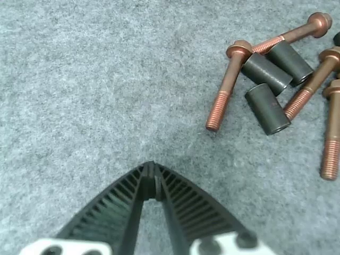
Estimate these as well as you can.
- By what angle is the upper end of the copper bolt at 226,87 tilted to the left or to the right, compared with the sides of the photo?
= right by 20°
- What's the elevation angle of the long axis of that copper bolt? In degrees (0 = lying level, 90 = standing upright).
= 1°
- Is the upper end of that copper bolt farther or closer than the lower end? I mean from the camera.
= farther
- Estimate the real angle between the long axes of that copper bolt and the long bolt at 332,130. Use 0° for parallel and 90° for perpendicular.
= 8°
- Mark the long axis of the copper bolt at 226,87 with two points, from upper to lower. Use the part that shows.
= 243,40 and 211,130
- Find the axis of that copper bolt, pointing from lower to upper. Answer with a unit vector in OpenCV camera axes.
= x=0.37, y=-0.87, z=0.32
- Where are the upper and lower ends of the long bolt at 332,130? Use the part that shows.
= 334,79 and 330,180
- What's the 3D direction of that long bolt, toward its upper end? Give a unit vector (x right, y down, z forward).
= x=0.24, y=-0.92, z=0.31
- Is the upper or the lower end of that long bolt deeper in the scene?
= upper
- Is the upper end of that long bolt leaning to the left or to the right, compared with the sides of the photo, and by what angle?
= right by 2°
